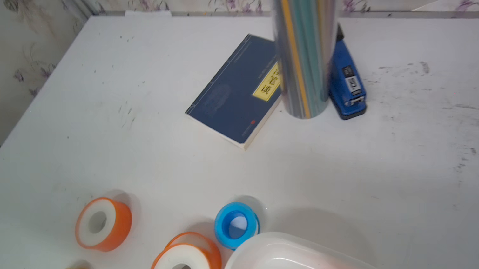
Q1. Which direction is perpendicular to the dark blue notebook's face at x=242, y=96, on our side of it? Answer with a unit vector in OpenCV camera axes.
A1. x=-0.28, y=-0.56, z=-0.78

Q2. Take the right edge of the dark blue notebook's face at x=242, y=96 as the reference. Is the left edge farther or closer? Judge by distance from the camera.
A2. Farther

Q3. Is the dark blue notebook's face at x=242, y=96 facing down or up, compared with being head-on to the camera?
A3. Up

